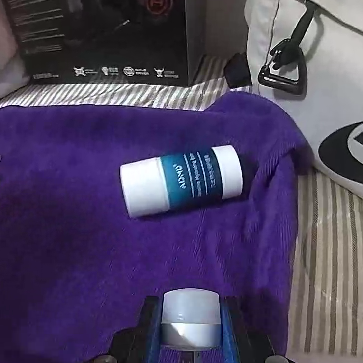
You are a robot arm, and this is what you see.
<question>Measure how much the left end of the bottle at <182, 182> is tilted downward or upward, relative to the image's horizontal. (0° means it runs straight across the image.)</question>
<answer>downward by 11°</answer>
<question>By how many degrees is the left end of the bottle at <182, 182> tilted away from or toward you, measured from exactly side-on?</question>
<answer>toward me by 5°</answer>
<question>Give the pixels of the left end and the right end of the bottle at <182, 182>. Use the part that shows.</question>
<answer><122, 195> and <243, 171></answer>
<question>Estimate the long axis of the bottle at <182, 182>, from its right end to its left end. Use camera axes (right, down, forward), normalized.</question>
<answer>[-0.98, 0.19, -0.08]</answer>
